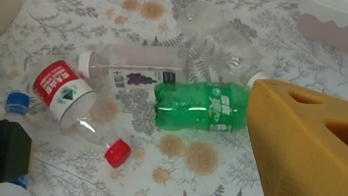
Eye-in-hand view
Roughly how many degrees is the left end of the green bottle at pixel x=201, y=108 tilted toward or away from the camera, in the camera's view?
away by 4°
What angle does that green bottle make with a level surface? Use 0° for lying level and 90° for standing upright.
7°
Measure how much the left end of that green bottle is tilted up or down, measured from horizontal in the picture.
0°
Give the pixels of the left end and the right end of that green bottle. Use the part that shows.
x=154, y=108 and x=250, y=107
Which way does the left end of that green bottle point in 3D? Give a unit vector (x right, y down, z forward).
(-0.99, 0.03, 0.13)
